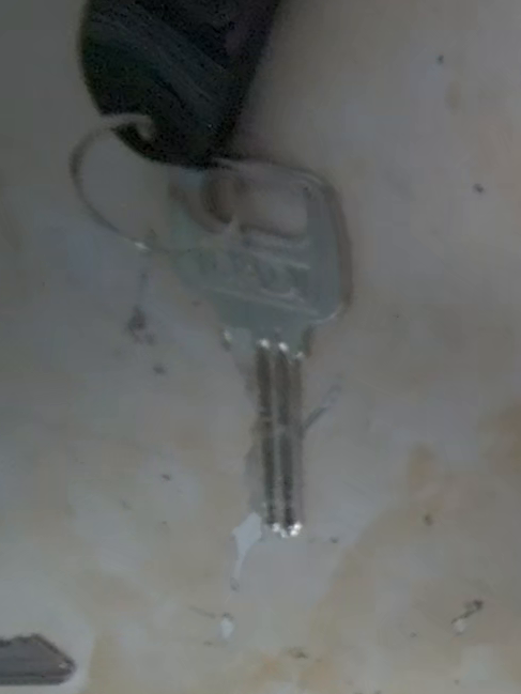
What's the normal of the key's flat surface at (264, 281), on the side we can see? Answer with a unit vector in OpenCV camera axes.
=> (-0.66, 0.11, -0.74)
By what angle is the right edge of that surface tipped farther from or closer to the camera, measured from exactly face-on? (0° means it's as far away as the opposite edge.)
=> closer by 41°
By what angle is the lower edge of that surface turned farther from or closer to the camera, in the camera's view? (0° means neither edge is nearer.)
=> farther by 4°
